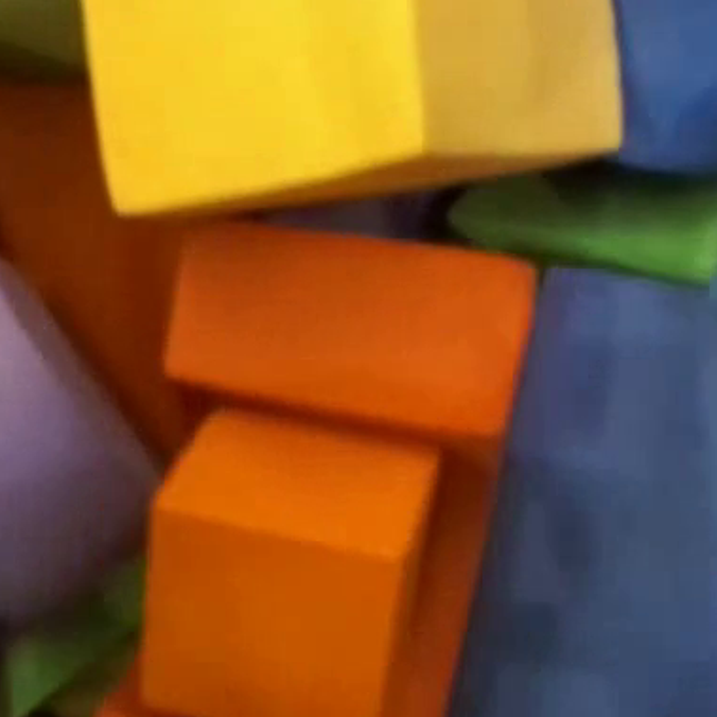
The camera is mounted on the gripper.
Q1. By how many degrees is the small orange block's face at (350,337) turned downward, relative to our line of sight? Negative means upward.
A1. -5

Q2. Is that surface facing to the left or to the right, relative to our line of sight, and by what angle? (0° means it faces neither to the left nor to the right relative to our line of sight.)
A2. 8° to the left

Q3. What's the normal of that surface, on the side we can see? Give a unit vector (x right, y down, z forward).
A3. x=-0.13, y=-0.06, z=-0.99

